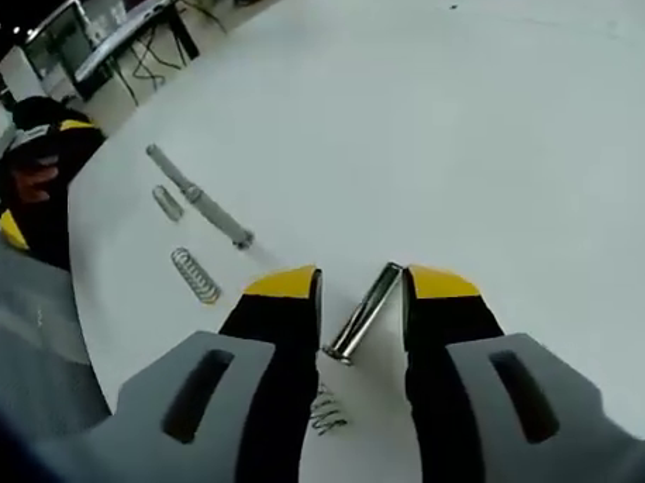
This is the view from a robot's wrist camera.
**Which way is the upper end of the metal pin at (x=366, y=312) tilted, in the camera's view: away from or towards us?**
Away from us.

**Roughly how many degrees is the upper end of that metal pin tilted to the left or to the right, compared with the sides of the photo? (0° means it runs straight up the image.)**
34° to the right.

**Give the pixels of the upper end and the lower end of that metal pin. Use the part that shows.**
(x=397, y=264) and (x=333, y=358)

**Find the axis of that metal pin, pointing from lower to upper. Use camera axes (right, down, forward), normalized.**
x=0.58, y=-0.76, z=0.29

